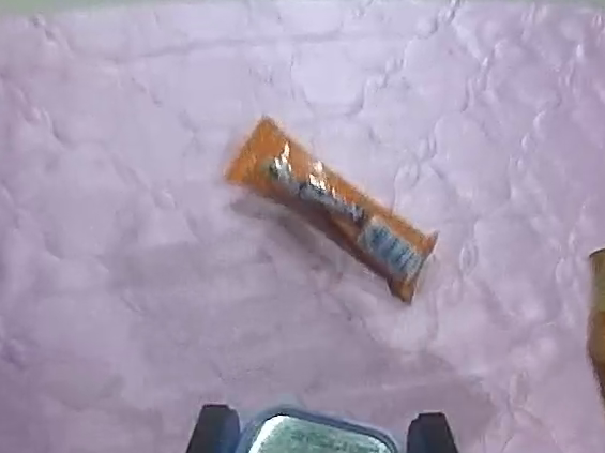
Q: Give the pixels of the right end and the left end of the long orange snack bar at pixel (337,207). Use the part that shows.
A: (428,275) and (245,140)
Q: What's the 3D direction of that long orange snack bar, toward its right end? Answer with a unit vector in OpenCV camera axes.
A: (0.79, 0.59, -0.15)
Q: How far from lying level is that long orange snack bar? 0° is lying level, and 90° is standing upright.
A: 7 degrees
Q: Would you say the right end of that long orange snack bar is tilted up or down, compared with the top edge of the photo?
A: Down
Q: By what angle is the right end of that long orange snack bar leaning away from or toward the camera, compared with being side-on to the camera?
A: Toward the camera by 7 degrees
